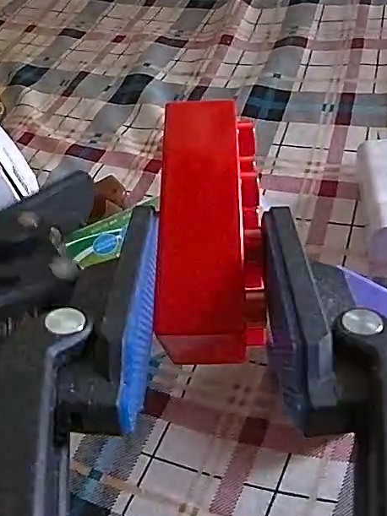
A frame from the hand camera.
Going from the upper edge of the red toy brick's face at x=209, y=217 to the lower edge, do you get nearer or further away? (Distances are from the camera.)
nearer
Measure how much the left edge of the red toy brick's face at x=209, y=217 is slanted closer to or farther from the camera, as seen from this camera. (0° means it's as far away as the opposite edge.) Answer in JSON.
{"direction": "farther", "degrees": 5}
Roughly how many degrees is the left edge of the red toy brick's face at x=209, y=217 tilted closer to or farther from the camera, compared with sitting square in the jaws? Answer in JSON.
{"direction": "farther", "degrees": 5}
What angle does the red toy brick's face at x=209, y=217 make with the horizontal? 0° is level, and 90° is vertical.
14 degrees
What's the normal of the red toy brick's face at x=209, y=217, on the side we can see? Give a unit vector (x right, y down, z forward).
[-0.11, -0.40, -0.91]
